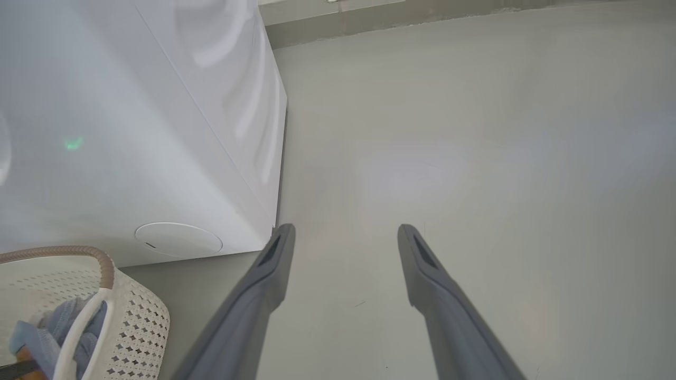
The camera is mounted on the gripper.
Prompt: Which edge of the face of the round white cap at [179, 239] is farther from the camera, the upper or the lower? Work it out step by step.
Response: Normal (right, down, forward): (0.07, 0.80, -0.60)
Result: The lower edge

